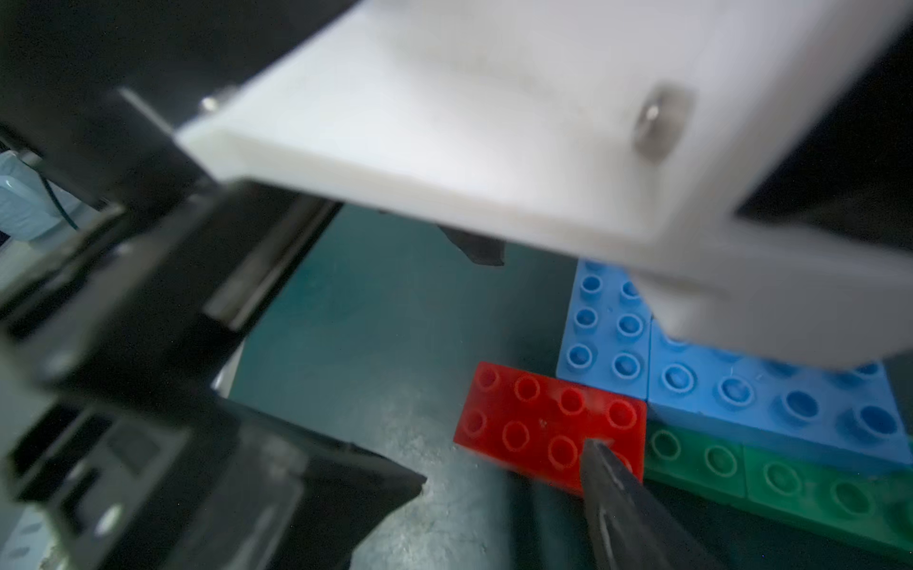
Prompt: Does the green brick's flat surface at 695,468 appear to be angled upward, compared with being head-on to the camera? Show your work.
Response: Normal (right, down, forward): (-0.28, -0.60, -0.75)
Result: yes

